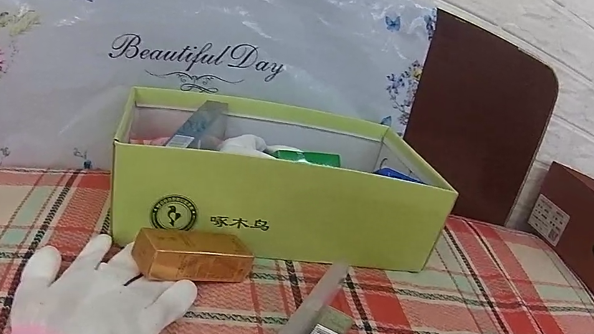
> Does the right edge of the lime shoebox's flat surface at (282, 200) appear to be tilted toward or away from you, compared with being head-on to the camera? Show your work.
Normal (right, down, forward): (0.22, 0.44, -0.87)
Result: away
